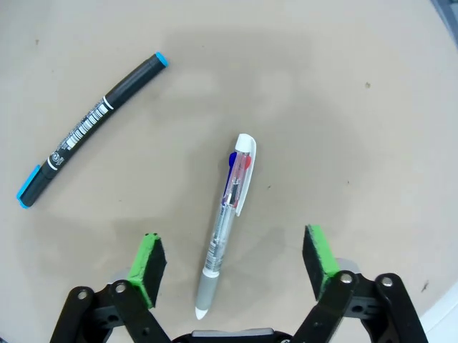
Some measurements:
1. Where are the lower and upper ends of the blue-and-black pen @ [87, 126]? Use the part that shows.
[21, 205] and [164, 57]
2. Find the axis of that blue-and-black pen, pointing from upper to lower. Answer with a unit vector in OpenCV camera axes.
x=-0.80, y=0.59, z=0.12
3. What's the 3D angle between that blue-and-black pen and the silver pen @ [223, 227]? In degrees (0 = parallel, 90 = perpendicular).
40°
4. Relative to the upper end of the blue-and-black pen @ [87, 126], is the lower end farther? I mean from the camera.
Yes
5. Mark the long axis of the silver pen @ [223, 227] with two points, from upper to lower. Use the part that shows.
[249, 135] and [197, 319]
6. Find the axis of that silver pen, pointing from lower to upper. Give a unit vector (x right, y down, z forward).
x=0.24, y=-0.92, z=-0.31
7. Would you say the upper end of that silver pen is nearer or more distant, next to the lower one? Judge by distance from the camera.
Nearer
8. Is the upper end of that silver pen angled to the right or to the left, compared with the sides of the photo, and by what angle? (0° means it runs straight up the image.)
To the right by 16°
